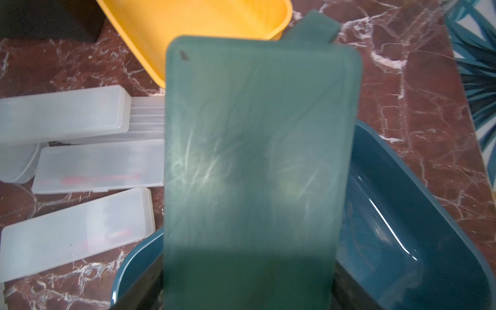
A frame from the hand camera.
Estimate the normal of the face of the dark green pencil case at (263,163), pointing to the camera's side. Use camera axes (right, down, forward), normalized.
[0.00, 0.12, -0.99]
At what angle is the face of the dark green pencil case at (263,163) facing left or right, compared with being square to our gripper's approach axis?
Left by 1°.
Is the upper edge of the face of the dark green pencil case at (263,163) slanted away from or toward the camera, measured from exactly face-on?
Toward the camera.
